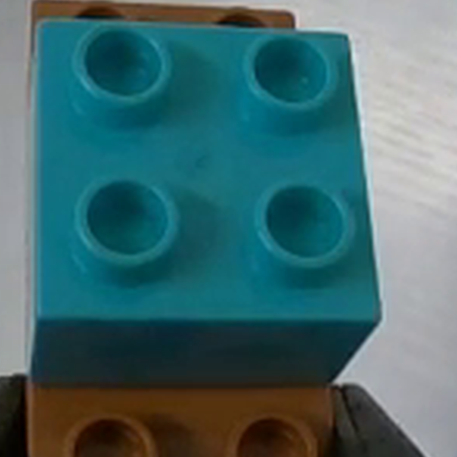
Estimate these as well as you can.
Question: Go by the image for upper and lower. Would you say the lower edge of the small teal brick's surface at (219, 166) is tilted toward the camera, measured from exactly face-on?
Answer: Yep.

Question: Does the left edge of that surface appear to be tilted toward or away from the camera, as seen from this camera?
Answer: Toward.

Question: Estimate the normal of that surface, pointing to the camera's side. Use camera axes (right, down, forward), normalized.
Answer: x=0.16, y=-0.43, z=-0.89

